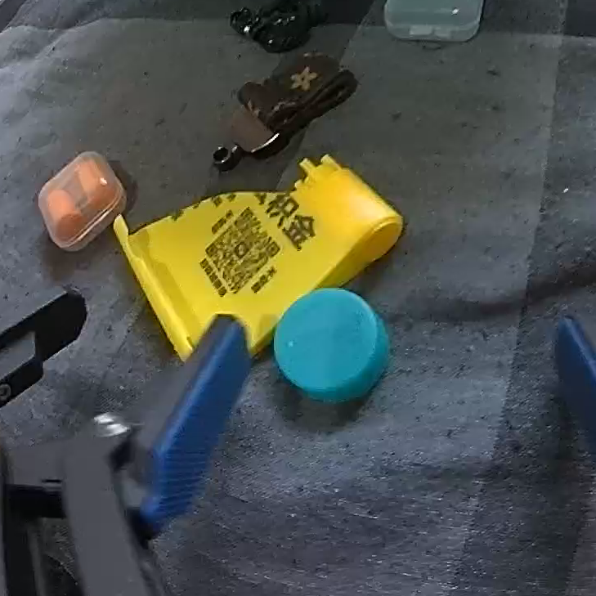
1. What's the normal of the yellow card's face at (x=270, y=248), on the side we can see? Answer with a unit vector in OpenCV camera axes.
x=-0.43, y=-0.24, z=-0.87
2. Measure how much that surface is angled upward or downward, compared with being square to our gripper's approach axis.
41 degrees up
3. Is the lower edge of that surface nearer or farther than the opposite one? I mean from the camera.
nearer
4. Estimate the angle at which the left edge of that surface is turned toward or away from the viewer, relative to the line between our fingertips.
14 degrees away
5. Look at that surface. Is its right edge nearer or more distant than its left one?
nearer
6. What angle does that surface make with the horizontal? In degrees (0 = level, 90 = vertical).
11 degrees
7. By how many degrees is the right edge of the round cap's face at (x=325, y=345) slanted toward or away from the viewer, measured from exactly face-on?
18 degrees toward
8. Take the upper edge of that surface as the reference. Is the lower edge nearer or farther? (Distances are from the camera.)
nearer
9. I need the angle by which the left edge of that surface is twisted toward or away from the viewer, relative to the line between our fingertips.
9 degrees away
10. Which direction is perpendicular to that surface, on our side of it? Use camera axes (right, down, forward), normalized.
x=-0.34, y=-0.36, z=-0.87
